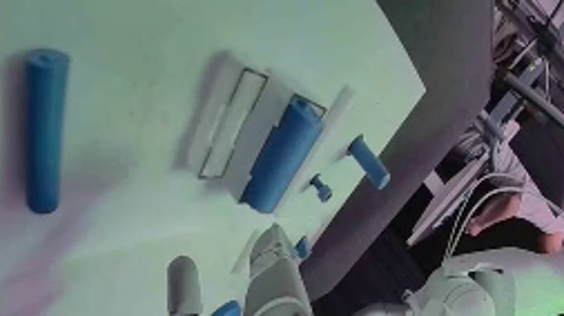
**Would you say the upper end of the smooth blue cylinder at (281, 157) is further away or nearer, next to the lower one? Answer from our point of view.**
Nearer.

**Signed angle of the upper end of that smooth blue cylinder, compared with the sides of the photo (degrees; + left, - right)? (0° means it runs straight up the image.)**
-31

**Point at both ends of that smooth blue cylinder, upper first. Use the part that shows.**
(312, 106) and (252, 208)

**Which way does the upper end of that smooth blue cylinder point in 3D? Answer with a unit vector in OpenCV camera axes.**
(0.53, -0.74, -0.41)

